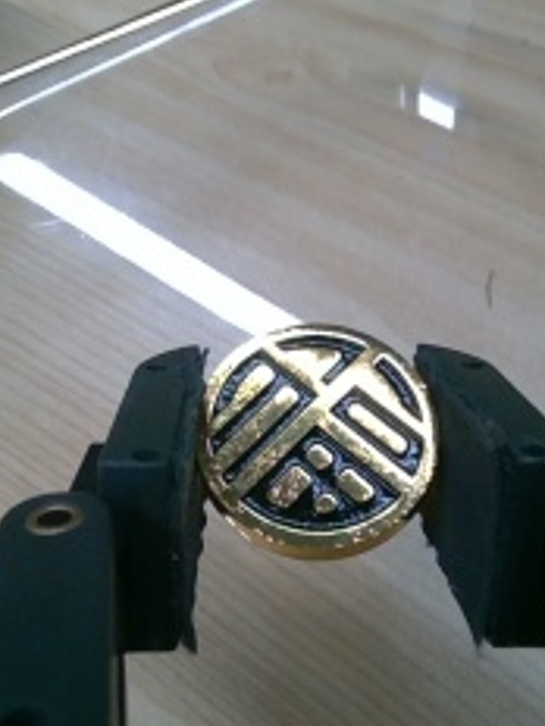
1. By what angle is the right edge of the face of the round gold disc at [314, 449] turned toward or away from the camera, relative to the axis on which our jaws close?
Toward by 6 deg
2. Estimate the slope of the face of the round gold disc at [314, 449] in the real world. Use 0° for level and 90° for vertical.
3 deg
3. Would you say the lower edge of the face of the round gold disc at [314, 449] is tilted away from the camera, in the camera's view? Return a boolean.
False
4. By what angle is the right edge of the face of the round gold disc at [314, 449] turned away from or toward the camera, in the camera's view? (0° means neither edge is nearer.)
Toward by 1 deg
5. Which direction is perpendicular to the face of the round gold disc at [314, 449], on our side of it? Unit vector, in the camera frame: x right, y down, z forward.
(-0.08, -0.45, -0.89)
